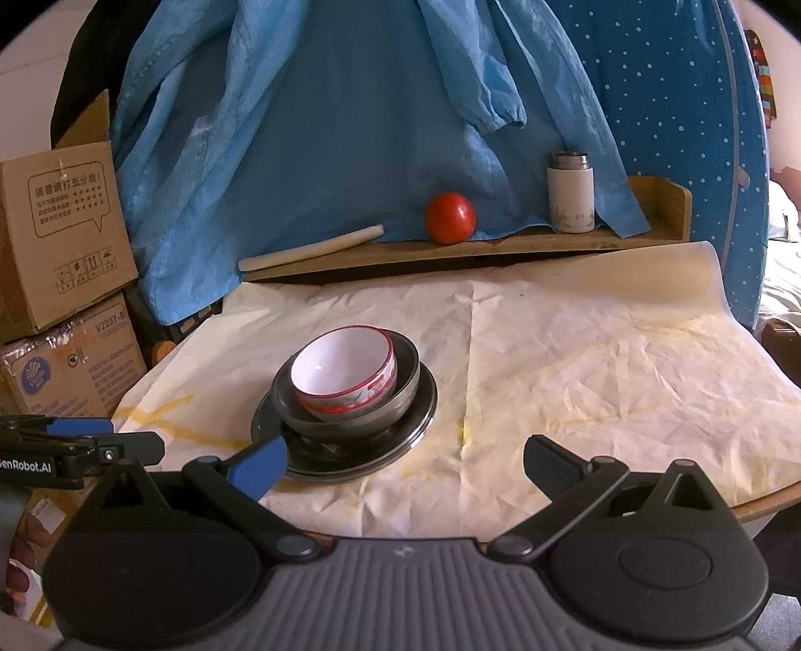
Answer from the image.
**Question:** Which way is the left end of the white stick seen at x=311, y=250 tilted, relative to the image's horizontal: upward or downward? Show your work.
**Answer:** Ends: left x=239, y=270; right x=384, y=233
Result: down

